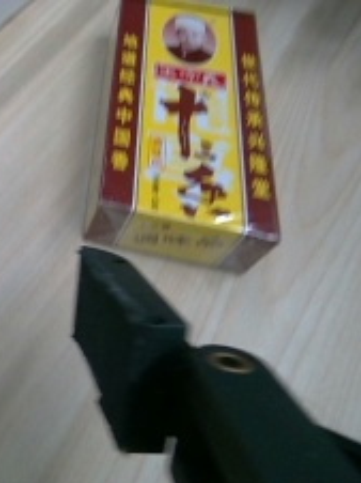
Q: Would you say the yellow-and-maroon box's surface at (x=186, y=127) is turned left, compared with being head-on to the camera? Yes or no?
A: no
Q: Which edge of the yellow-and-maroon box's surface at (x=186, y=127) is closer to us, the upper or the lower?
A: lower
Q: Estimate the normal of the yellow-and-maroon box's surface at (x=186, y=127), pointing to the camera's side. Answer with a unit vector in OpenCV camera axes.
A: x=0.37, y=-0.50, z=-0.78
